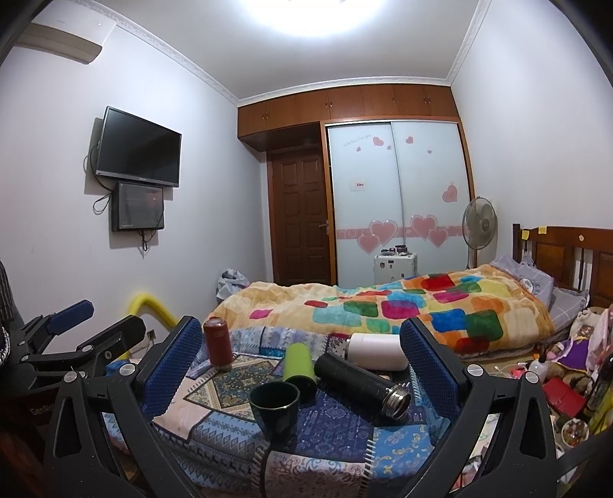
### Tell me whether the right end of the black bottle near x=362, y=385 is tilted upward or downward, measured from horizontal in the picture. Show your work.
Ends: right x=408, y=408; left x=317, y=359
Result: downward

